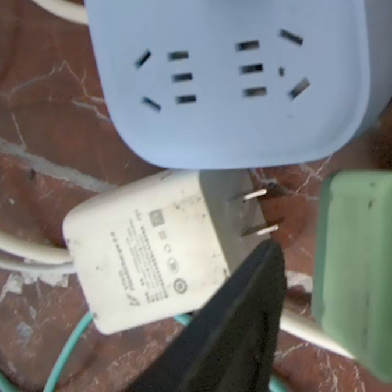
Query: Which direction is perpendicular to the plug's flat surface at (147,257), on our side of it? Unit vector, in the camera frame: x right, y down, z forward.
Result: [-0.59, 0.37, -0.72]
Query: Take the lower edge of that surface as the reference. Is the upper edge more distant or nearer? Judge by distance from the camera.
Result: Nearer.
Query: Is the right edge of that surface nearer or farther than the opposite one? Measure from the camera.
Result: Nearer.
